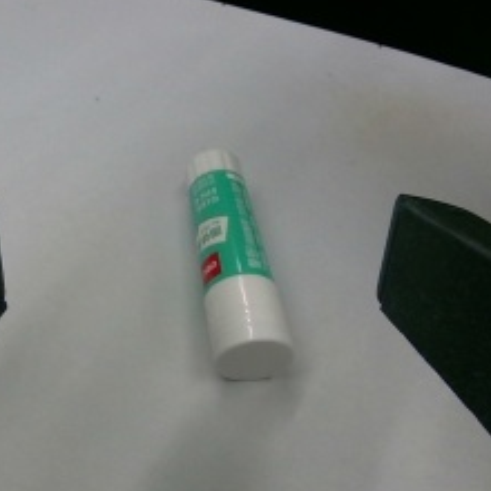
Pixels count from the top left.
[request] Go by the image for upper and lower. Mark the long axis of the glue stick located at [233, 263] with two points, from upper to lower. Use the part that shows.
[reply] [209, 150] and [257, 379]
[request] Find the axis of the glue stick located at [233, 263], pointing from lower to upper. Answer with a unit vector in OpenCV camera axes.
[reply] (-0.17, -0.74, 0.65)
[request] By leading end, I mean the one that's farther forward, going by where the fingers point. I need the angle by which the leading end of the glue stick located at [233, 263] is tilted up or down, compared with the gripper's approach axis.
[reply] up by 30 deg
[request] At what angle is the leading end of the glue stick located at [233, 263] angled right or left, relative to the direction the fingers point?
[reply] left by 4 deg
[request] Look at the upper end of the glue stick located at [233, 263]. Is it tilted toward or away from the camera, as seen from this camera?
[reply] away
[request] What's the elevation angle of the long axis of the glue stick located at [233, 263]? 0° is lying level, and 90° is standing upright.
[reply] 0 deg
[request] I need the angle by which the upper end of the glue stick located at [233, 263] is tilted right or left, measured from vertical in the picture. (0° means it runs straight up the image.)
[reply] left by 12 deg
